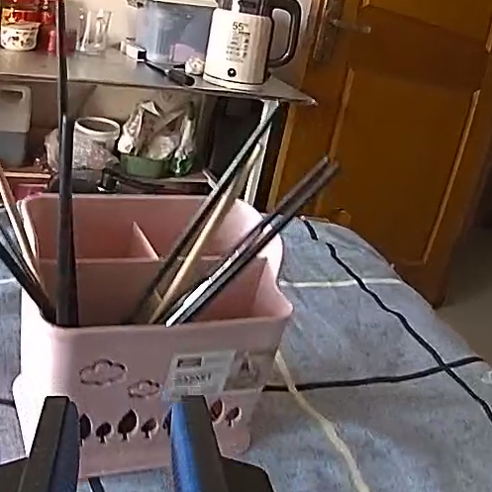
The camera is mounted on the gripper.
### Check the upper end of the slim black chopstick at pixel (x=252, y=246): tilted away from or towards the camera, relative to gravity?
away

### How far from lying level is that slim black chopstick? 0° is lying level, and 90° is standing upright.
56 degrees

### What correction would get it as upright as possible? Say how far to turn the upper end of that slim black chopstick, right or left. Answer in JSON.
{"turn": "left", "degrees": 31}

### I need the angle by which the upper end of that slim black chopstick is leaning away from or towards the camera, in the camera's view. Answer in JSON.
{"direction": "towards", "degrees": 7}

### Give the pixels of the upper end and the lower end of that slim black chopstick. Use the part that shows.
(x=334, y=161) and (x=168, y=329)

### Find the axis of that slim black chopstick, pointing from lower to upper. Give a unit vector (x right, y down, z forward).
[0.70, -0.70, -0.13]

